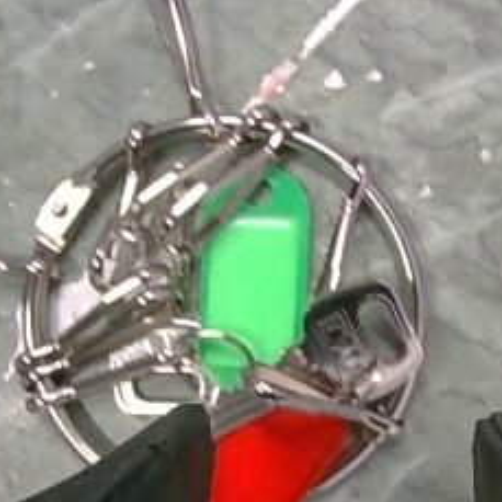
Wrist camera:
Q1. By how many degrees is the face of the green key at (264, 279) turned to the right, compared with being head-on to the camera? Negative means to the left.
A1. -6

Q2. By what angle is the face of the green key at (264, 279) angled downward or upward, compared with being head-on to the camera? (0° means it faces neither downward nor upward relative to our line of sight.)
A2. up by 5°

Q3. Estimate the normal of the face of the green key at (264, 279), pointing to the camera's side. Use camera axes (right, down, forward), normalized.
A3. (-0.12, -0.11, -0.99)

